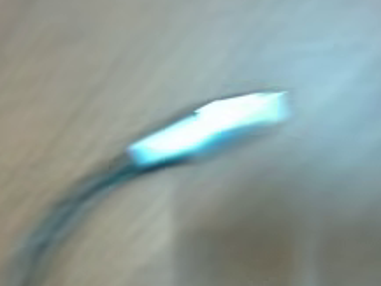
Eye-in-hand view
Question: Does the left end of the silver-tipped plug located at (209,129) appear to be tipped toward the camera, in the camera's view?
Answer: no

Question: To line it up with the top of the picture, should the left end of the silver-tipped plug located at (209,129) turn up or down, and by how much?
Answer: turn it 23 degrees up

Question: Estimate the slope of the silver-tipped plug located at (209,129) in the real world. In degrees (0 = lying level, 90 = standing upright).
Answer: 0 degrees

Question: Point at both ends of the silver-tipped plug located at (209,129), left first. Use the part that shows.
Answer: (131,162) and (288,96)

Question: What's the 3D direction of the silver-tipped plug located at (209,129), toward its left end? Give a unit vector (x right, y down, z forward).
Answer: [-0.85, 0.35, 0.40]

